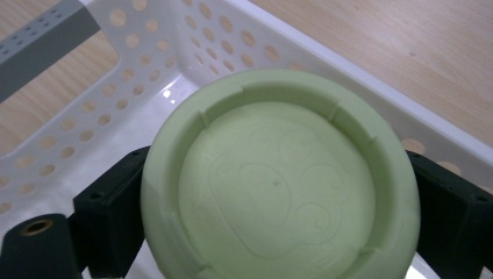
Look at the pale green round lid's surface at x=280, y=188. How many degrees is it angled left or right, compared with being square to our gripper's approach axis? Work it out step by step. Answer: Normal (right, down, forward): (0.01, -0.40, -0.92)
Fingers: (-0.01, -0.31, 0.95)
Result: 0 degrees.
